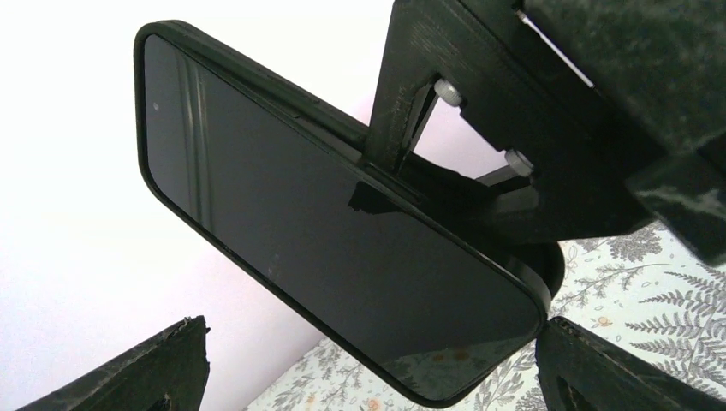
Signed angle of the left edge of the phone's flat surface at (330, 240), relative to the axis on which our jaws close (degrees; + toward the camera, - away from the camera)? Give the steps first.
Normal (right, down, forward): [-0.50, 0.46, -0.74]
Line between the fingertips: [1.00, -0.01, -0.03]
Result: -29

